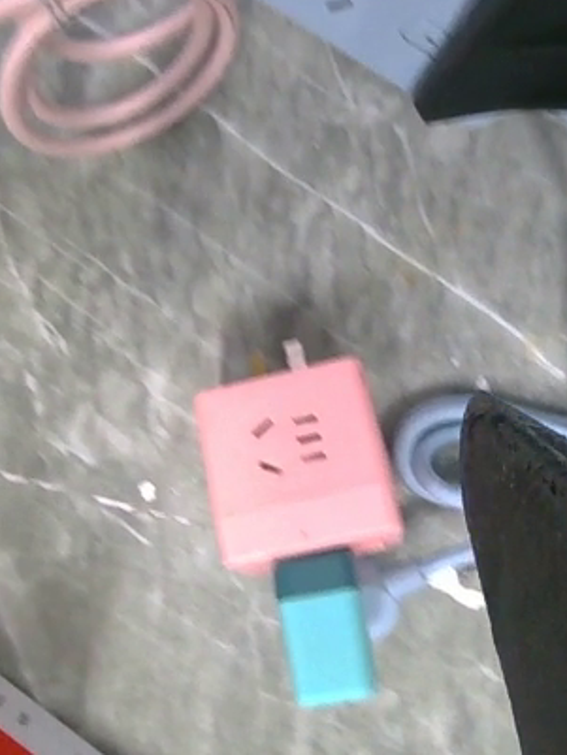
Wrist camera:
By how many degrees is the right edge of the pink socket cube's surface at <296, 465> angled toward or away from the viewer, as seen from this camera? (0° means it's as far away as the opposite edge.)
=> toward by 8 deg
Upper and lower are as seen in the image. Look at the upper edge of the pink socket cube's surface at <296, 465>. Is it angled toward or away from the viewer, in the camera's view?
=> away
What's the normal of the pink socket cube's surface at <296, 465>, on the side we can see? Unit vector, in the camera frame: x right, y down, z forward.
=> (-0.15, -0.27, -0.95)
